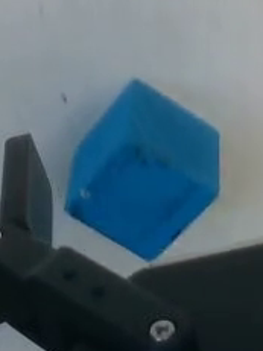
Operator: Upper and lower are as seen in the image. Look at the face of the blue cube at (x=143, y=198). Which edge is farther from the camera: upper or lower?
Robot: Lower.
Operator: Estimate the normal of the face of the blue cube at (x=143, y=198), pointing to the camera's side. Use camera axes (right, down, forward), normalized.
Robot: x=-0.05, y=0.55, z=-0.83
